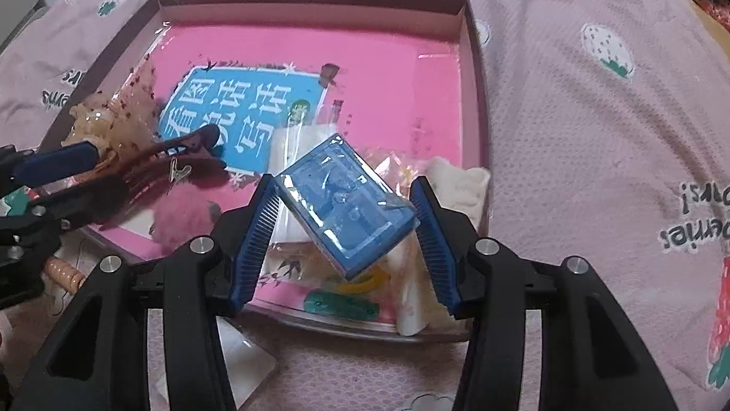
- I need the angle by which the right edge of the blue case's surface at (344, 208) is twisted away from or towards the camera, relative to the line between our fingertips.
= 6 degrees towards the camera
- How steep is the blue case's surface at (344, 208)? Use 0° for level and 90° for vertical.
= 1 degree
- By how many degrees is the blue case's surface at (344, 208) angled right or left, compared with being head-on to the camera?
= 6 degrees left
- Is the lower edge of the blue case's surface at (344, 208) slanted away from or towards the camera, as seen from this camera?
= Towards the camera
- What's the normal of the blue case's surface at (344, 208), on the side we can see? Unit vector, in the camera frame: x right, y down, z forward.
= [-0.05, -0.32, -0.95]
